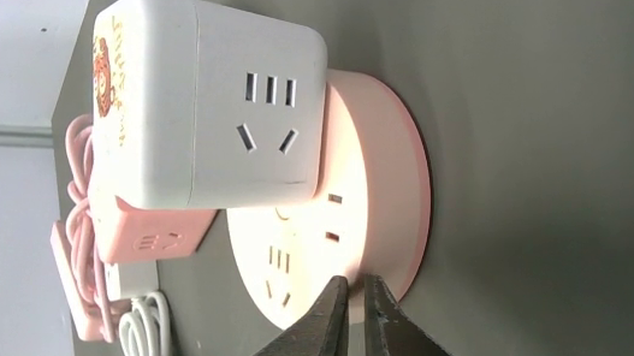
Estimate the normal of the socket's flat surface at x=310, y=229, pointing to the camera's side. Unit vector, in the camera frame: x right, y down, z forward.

x=-0.82, y=-0.02, z=-0.57

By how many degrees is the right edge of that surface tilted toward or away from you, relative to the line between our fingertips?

toward by 50°

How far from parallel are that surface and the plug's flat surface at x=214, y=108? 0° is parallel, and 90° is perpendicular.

87°

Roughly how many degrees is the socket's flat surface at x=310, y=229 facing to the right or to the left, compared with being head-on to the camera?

left by 56°

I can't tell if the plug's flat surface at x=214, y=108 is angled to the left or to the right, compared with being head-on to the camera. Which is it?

right

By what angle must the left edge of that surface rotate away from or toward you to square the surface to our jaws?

turn it away from me by 36°

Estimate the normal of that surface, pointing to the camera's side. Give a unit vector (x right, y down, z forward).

x=0.51, y=0.14, z=-0.85

